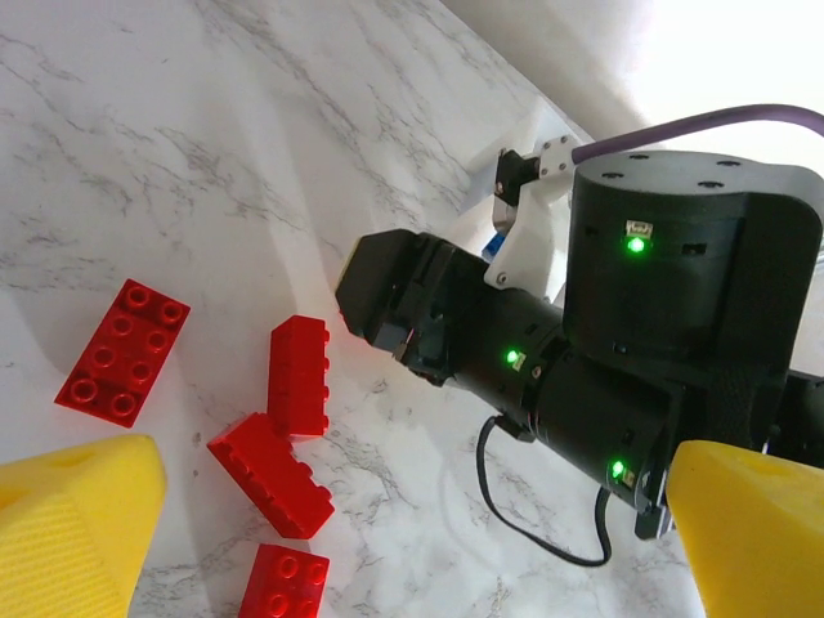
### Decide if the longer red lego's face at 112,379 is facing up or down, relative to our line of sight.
Up.

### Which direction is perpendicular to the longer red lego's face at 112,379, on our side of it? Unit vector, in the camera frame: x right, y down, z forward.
x=0.60, y=-0.25, z=-0.76

